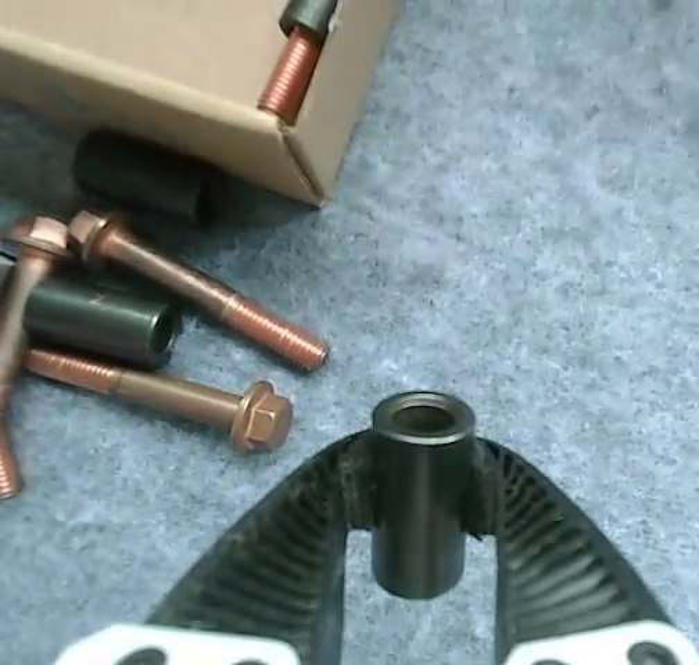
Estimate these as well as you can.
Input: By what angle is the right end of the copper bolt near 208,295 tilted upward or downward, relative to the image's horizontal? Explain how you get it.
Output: Ends: right 325,360; left 72,219
Result: 29° down
